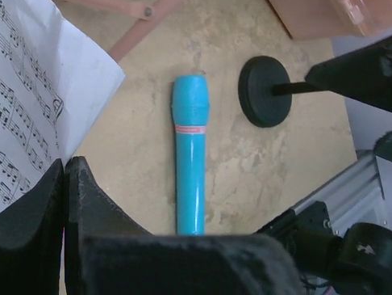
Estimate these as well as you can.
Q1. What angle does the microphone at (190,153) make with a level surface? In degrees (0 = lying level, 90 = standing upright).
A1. 5 deg

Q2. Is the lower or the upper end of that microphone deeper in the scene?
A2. the lower end

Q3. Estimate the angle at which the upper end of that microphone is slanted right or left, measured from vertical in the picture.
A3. right by 1 deg

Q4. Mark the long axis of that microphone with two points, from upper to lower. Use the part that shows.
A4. (191,75) and (190,235)

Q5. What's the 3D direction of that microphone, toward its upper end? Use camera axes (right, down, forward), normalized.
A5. x=0.02, y=-0.99, z=-0.12

